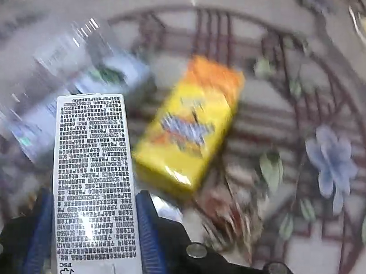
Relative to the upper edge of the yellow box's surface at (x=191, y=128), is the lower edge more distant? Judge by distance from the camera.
no
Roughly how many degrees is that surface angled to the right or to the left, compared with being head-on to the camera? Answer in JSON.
{"direction": "right", "degrees": 5}
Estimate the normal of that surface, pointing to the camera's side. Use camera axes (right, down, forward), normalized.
x=0.05, y=-0.50, z=-0.86
